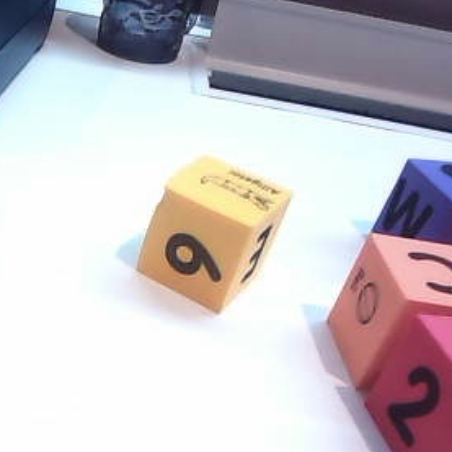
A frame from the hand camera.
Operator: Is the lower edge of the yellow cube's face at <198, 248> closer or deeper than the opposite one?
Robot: deeper
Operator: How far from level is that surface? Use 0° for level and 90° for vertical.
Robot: 90 deg
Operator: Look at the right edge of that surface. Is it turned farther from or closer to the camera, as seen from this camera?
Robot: closer to the camera
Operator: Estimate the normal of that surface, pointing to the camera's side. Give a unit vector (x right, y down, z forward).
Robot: [-0.42, 0.33, -0.85]
